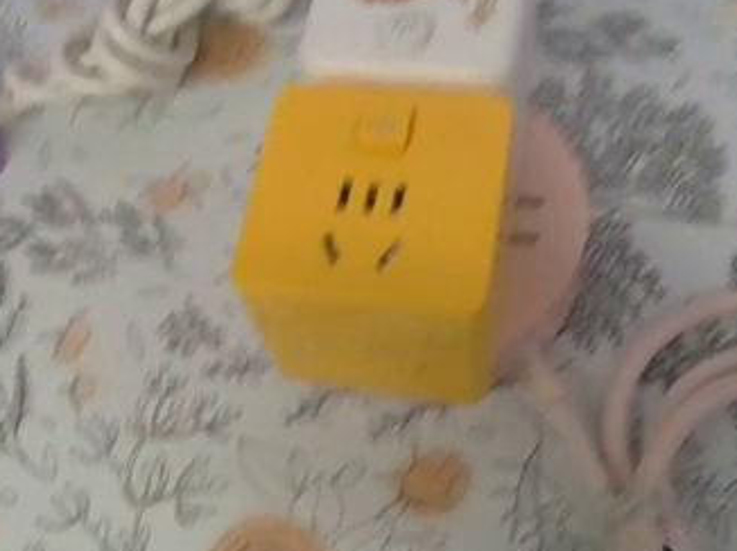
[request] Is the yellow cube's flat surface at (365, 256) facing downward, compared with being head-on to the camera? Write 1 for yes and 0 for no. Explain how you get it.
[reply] Normal (right, down, forward): x=-0.11, y=-0.43, z=-0.90
Result: 0
